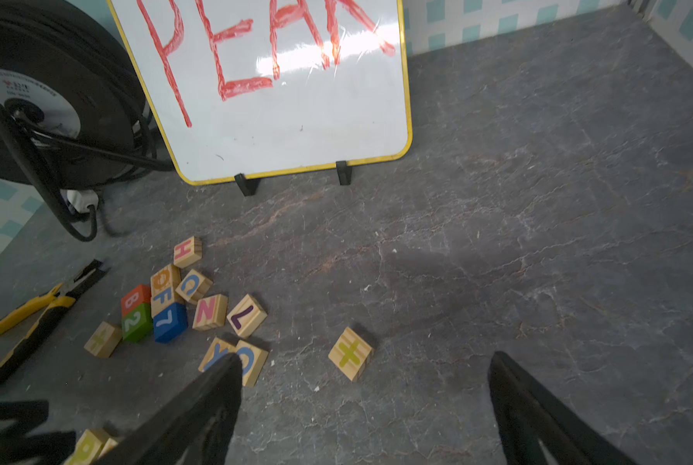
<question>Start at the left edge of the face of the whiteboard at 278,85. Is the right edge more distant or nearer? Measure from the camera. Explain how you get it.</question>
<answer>Normal (right, down, forward): [-0.24, 0.43, -0.87]
Result: nearer</answer>
